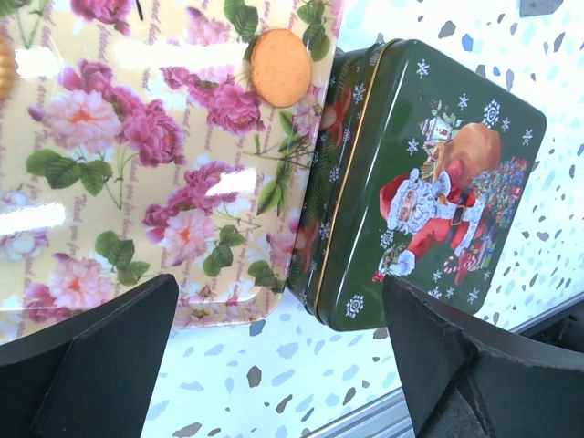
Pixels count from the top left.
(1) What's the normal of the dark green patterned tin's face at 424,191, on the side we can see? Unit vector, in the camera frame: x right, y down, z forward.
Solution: (0.48, 0.28, -0.83)
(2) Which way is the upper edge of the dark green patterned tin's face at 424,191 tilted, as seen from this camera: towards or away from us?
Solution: Towards.
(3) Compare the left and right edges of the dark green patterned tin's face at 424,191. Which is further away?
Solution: Right.
